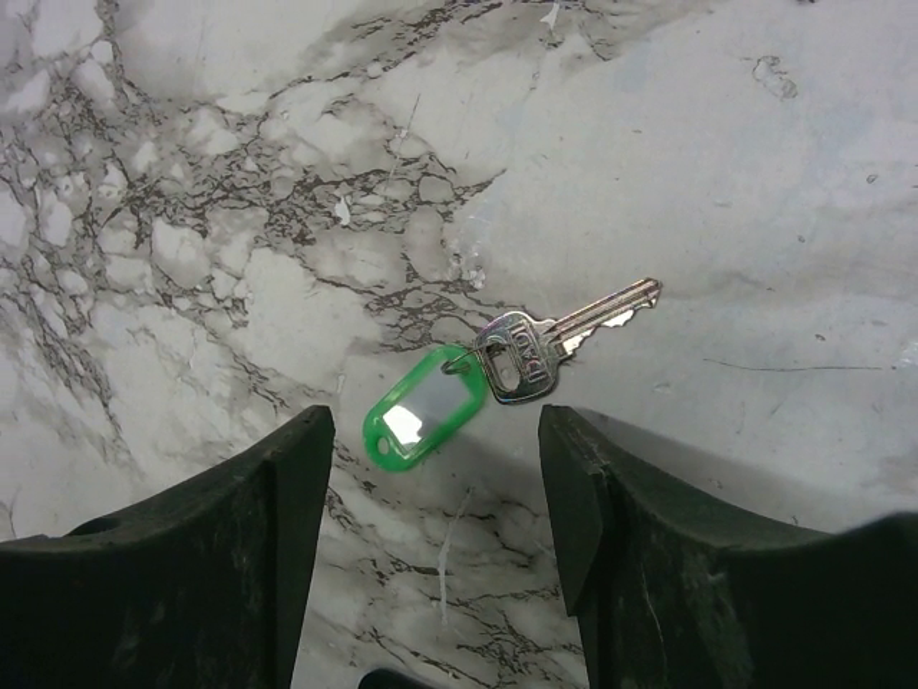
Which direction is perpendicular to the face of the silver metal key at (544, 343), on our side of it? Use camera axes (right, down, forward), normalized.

[-0.46, -0.02, -0.89]

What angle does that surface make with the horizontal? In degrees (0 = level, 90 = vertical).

0 degrees

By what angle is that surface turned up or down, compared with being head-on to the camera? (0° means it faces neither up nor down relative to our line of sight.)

1 degree up

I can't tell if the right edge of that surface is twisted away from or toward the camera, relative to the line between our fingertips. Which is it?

toward

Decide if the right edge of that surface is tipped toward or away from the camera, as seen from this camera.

toward

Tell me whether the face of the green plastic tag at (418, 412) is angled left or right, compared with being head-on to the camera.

left

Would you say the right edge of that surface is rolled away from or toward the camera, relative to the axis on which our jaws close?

toward

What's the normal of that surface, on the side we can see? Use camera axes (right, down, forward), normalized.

[-0.45, 0.00, -0.89]

